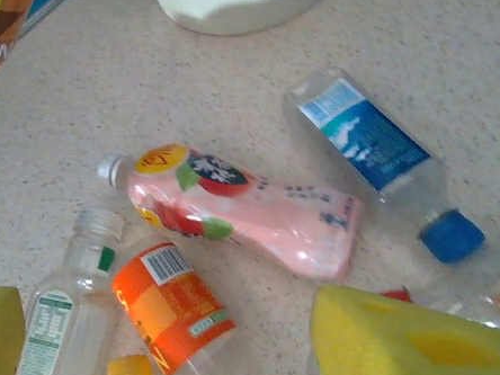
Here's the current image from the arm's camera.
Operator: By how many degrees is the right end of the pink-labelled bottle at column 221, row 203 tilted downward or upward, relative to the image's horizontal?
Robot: Down by 18°.
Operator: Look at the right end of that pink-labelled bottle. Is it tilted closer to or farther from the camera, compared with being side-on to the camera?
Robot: Closer.
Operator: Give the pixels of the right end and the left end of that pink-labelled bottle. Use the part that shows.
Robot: column 354, row 247 and column 100, row 162
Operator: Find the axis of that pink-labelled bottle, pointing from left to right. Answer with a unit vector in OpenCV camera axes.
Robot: x=0.93, y=0.28, z=-0.24
